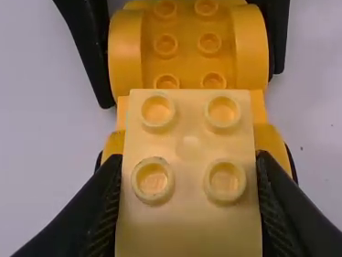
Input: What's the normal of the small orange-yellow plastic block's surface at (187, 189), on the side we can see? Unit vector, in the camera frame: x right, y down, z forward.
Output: x=-0.06, y=-0.29, z=-0.95
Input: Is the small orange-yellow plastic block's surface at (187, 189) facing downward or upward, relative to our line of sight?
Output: up
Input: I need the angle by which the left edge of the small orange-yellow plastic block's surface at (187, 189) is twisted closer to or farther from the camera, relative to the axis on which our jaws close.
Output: 0°
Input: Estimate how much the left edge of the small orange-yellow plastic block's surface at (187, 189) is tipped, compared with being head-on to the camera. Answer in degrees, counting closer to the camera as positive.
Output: -1
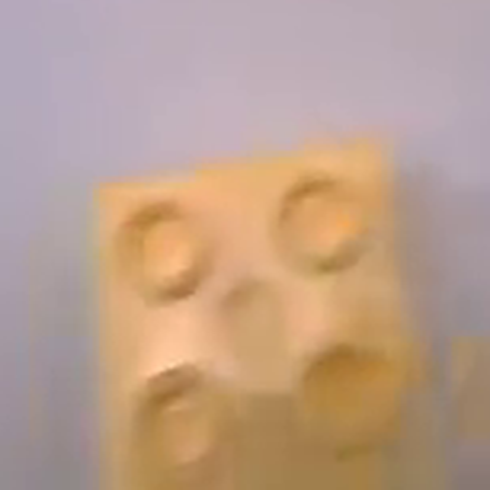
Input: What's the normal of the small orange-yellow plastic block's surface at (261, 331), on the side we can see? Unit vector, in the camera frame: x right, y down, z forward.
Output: x=-0.08, y=-0.09, z=-0.99
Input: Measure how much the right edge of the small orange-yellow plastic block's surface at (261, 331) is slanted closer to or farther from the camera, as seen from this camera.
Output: closer by 4°
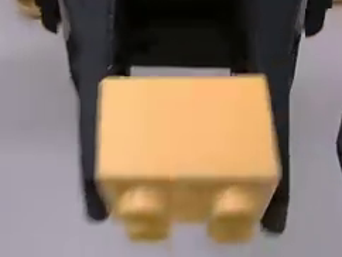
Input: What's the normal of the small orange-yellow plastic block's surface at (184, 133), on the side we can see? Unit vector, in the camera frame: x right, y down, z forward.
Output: x=0.00, y=-0.32, z=-0.95
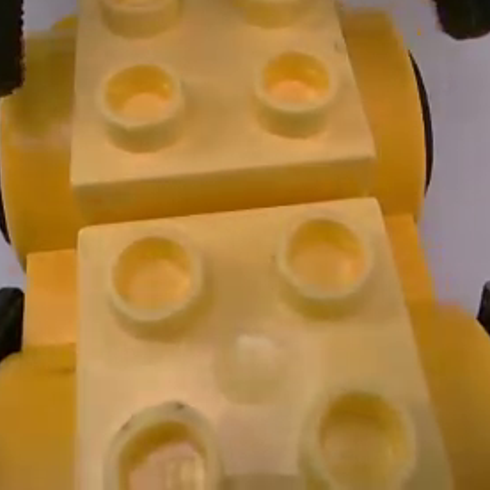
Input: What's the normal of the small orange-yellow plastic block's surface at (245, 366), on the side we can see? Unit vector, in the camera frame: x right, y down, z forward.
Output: x=0.00, y=-0.40, z=-0.92
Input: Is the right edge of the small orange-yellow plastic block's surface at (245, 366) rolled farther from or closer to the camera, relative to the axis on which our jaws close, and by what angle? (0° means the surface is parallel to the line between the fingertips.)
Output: farther by 1°
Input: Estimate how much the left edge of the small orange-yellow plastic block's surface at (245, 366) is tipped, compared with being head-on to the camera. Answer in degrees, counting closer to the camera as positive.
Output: 0
